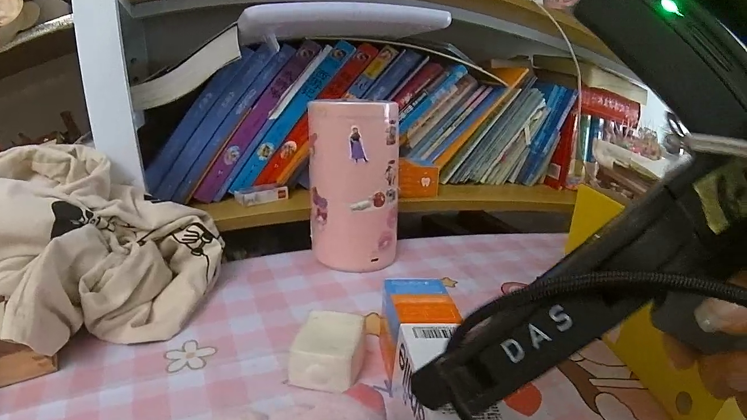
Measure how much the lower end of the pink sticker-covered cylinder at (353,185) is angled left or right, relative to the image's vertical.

0°.

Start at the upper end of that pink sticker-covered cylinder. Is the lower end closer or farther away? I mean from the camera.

Farther away.

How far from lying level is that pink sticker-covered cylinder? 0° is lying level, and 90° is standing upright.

89°.

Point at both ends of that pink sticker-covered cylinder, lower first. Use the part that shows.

(352,272) and (353,99)

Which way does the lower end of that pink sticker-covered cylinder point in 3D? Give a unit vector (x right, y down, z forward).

(-0.04, 0.96, 0.29)

